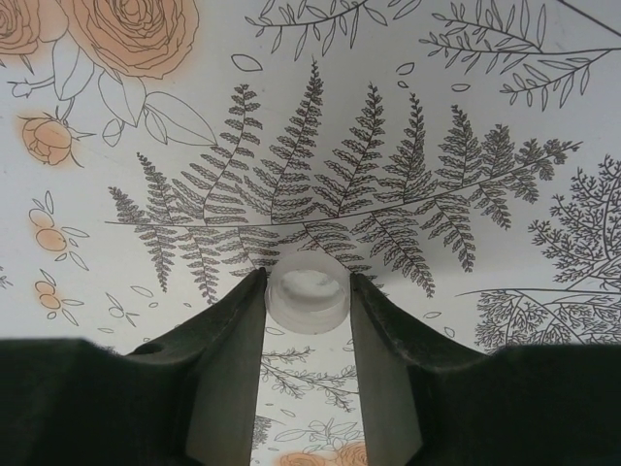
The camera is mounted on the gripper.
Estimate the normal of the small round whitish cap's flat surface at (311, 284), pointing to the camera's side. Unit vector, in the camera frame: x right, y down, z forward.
[-0.11, 0.49, -0.87]
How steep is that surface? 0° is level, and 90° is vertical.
2°
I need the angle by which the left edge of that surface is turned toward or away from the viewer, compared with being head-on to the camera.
away by 7°
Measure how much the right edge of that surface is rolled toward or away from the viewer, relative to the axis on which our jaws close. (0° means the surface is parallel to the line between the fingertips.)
toward by 6°
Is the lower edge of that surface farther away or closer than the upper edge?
farther away
